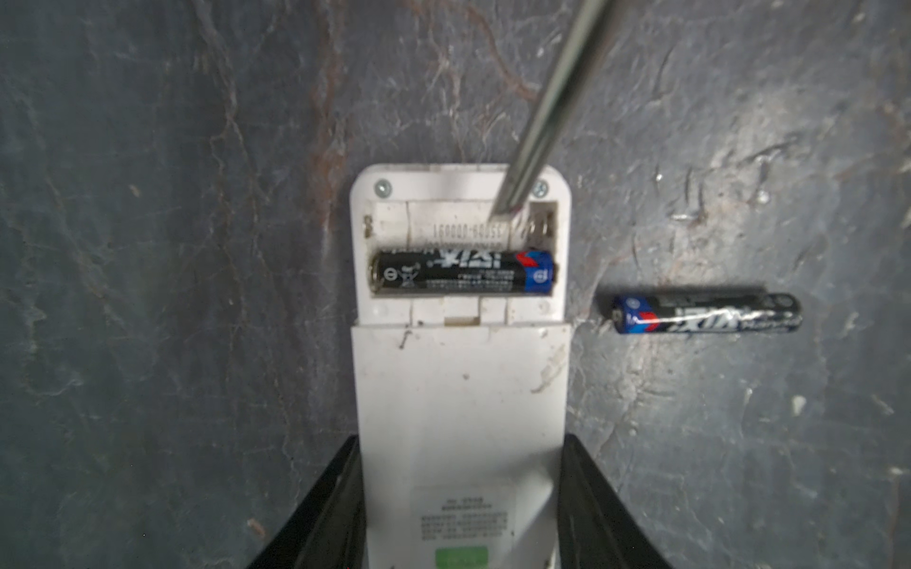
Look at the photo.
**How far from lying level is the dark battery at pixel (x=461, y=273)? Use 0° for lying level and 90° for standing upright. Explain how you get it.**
Ends: left (x=369, y=271); right (x=554, y=274)
Axis, right to left (right, down, forward): (-1.00, -0.02, 0.01)
Up: (-0.12, 0.23, -0.97)
Result: 7 deg.

